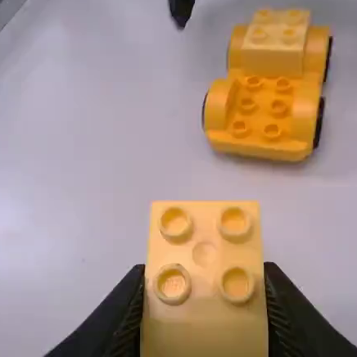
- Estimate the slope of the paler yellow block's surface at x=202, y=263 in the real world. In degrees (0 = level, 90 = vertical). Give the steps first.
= Normal (right, down, forward): [-0.11, -0.40, -0.91]
Up: [-0.26, -0.50, -0.83]
Result: 11 degrees
